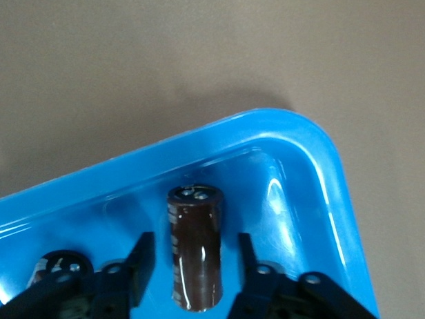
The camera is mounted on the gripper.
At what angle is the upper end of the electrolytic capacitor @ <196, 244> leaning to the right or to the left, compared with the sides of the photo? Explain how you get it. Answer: Ends: upper <197, 184>; lower <196, 312>
Result: 0°.
